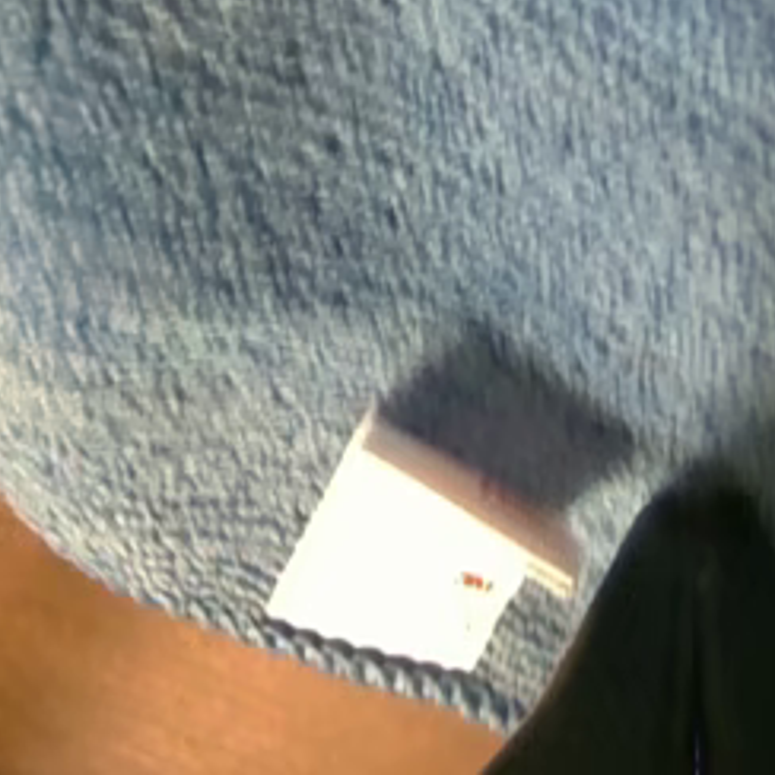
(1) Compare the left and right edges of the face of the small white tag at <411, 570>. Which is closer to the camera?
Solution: The right edge.
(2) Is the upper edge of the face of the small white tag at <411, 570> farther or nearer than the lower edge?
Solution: Nearer.
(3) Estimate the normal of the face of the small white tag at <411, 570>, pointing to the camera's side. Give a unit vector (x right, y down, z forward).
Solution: x=-0.39, y=0.63, z=-0.67
